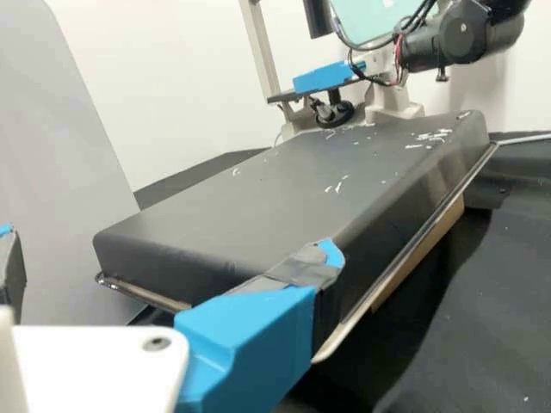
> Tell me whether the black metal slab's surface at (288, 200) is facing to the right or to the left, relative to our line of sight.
Left.
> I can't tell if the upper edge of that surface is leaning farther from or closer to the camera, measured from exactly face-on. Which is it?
Farther.
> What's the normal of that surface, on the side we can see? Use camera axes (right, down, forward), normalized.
[-0.26, -0.91, -0.33]
